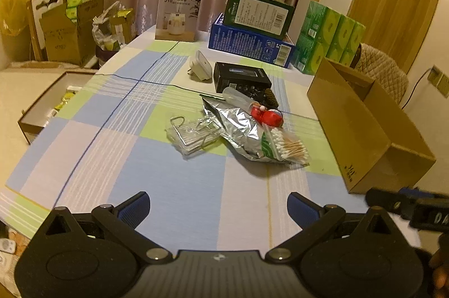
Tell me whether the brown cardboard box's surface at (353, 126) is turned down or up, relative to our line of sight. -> Up
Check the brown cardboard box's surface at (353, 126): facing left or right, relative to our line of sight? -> Left
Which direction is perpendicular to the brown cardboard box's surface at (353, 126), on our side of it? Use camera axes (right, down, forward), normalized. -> x=-0.99, y=-0.13, z=-0.10
